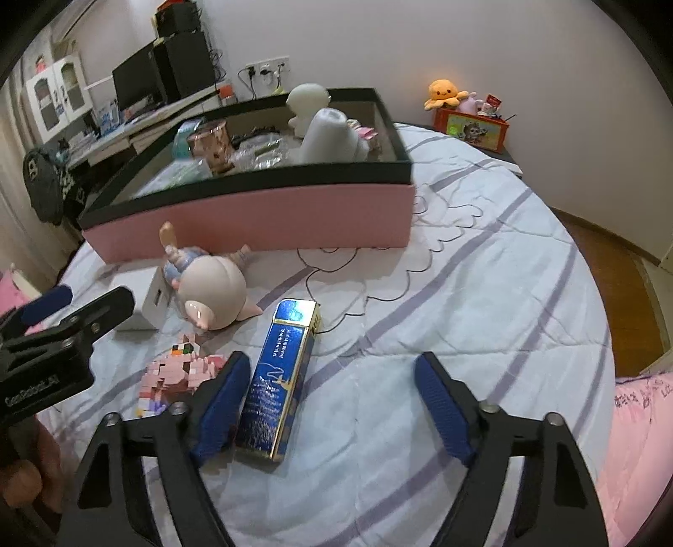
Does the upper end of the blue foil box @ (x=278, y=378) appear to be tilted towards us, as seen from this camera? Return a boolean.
False
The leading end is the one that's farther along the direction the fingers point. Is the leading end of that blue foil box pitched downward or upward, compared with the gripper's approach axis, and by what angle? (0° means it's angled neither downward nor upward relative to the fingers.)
Up by 40 degrees.
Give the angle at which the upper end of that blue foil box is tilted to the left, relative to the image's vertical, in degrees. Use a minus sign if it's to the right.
-15
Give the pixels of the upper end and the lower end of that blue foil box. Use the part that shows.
(x=300, y=297) and (x=258, y=458)
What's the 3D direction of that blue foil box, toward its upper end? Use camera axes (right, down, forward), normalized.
[0.16, -0.77, 0.62]
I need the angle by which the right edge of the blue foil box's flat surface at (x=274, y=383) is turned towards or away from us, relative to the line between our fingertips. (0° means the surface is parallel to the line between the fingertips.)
Towards by 3 degrees.
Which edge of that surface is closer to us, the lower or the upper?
Lower.
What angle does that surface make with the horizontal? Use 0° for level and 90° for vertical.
3 degrees.
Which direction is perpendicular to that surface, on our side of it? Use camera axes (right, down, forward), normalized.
[-0.03, -0.64, -0.77]
